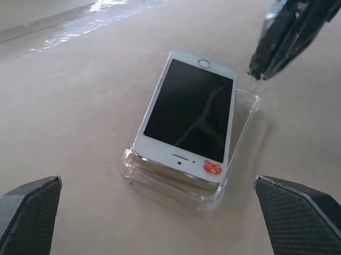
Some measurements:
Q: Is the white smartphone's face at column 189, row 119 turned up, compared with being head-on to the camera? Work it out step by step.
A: Normal (right, down, forward): [0.21, -0.65, -0.73]
Result: yes
